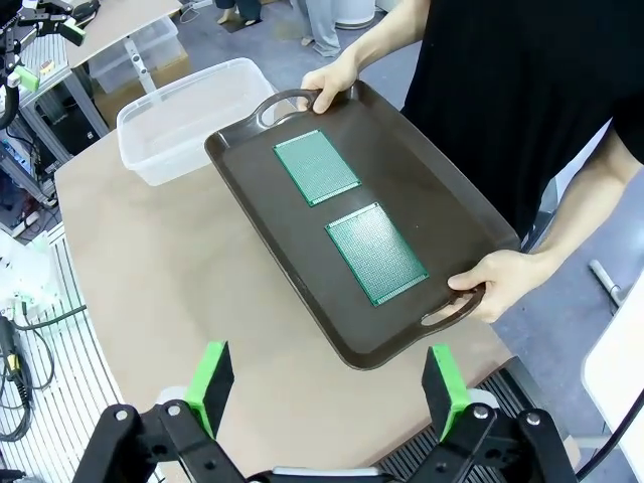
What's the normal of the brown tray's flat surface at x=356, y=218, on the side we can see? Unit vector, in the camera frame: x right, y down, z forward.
[0.03, -0.47, -0.88]

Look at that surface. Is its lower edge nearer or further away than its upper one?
nearer

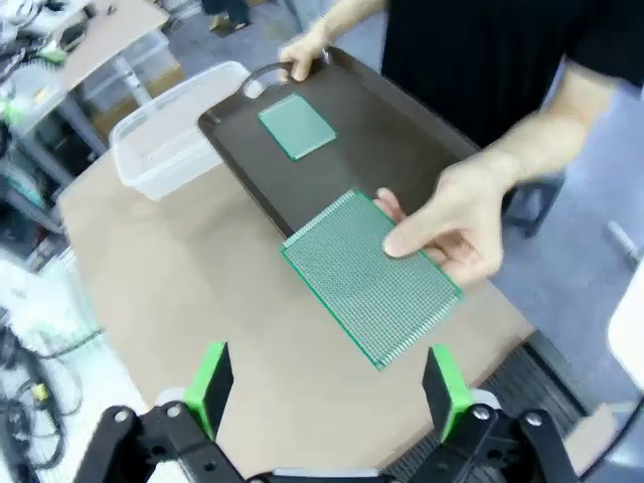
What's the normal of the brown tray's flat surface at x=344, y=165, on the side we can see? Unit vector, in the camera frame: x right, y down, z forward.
[-0.09, -0.40, -0.91]

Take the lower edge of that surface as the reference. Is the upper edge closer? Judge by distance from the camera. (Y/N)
N

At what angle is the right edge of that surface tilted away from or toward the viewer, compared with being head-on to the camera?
2 degrees toward

